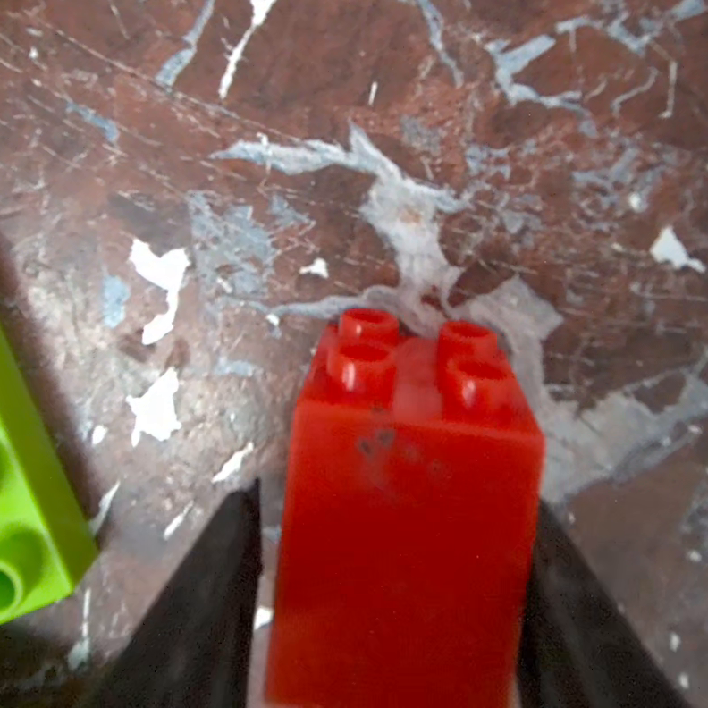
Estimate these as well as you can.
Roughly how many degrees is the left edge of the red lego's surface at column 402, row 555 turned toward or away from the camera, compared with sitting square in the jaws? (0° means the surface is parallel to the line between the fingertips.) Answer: away by 3°
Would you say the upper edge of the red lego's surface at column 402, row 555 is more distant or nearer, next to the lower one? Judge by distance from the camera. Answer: nearer
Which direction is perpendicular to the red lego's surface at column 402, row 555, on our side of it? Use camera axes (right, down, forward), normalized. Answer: x=-0.07, y=0.28, z=-0.96
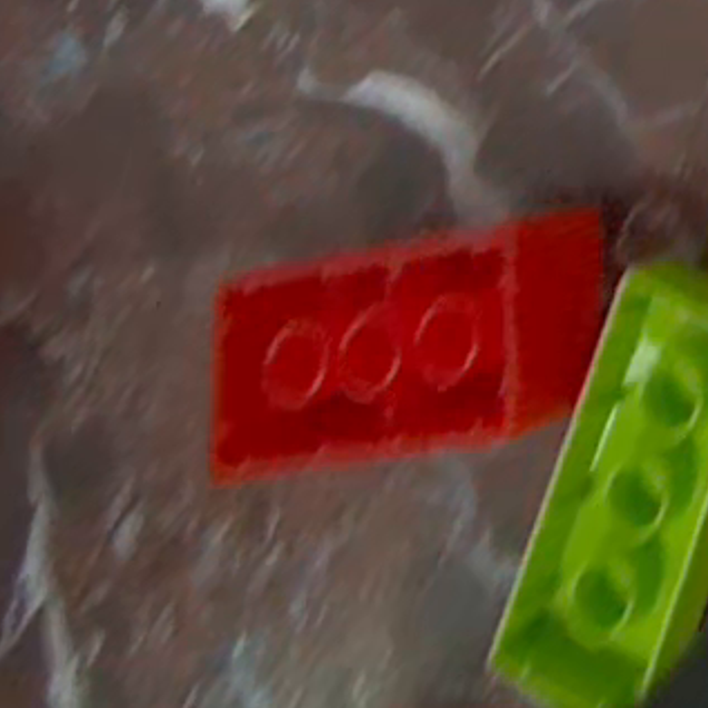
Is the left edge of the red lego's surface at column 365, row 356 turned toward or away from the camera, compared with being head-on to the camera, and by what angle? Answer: away by 47°
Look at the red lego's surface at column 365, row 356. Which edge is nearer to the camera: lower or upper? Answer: upper
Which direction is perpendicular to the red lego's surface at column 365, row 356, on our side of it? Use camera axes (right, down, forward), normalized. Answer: x=-0.71, y=0.22, z=-0.67
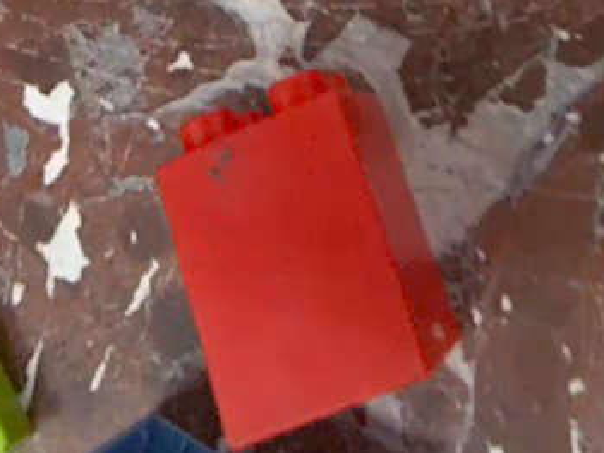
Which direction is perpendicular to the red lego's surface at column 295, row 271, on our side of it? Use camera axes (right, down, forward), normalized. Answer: x=-0.27, y=0.10, z=-0.96
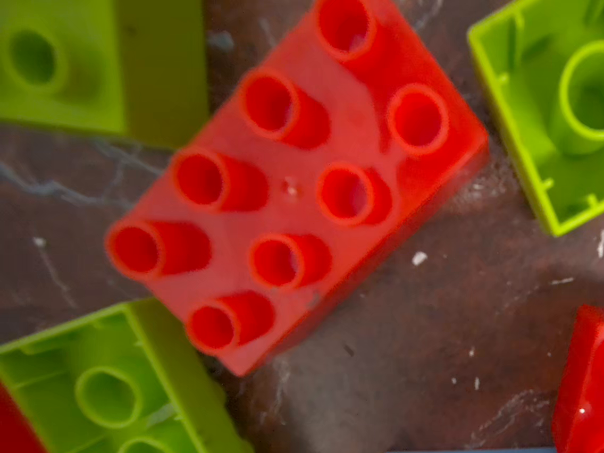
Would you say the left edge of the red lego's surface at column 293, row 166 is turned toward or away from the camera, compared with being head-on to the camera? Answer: away
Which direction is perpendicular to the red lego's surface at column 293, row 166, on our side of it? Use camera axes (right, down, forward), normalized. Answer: x=-0.48, y=0.03, z=-0.88
